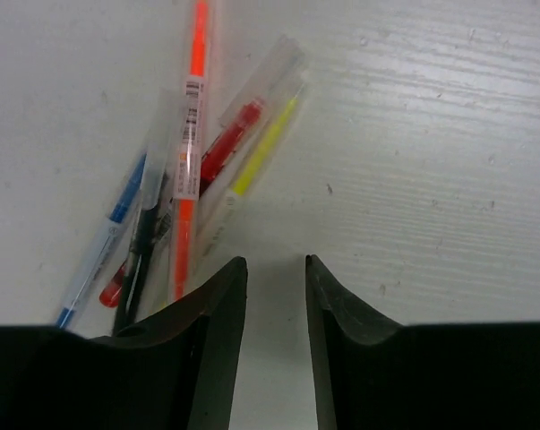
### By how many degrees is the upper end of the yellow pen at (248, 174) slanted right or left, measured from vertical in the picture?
32 degrees right.

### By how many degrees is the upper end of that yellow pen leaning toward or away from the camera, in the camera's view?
7 degrees toward.

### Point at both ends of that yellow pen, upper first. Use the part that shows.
(305, 85) and (193, 261)

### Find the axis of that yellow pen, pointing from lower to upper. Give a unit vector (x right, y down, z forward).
x=0.54, y=-0.82, z=-0.18

